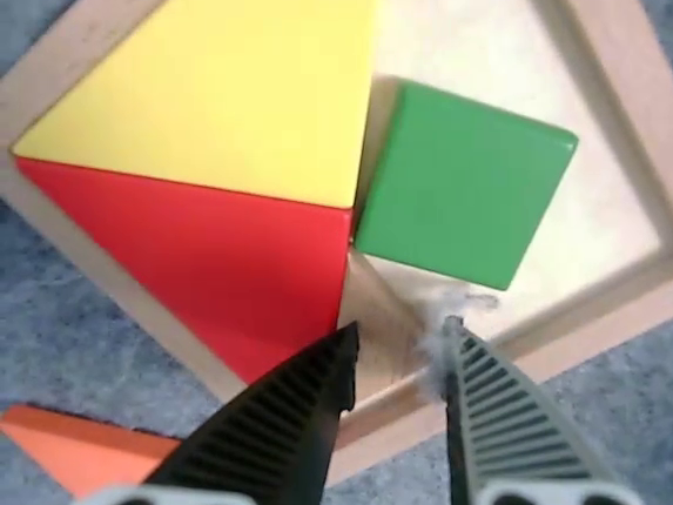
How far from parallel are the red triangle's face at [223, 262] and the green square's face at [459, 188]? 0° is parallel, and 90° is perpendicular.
2°.
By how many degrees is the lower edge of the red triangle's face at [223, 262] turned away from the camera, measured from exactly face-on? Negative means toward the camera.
31
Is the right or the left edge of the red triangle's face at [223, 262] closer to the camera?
The right edge.
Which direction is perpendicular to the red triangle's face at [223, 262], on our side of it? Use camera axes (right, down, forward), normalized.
[-0.11, 0.47, -0.88]
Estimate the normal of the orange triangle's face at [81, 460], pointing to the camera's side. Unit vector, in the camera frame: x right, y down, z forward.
[-0.12, 0.44, -0.89]
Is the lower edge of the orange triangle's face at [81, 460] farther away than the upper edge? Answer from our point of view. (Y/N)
Y
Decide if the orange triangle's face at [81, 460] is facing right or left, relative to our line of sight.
Left.
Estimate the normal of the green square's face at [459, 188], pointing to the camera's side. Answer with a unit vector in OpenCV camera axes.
[-0.09, 0.45, -0.89]
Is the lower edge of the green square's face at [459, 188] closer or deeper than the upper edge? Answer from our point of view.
Deeper.
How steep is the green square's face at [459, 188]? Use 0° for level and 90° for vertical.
2°.
